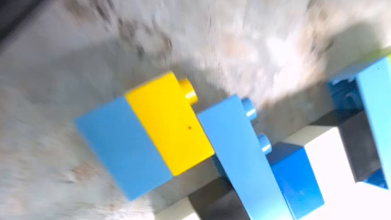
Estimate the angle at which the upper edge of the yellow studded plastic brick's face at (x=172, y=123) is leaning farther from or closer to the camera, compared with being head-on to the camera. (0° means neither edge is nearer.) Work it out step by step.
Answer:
Normal (right, down, forward): x=0.09, y=0.00, z=-1.00
Result: Closer by 2°.
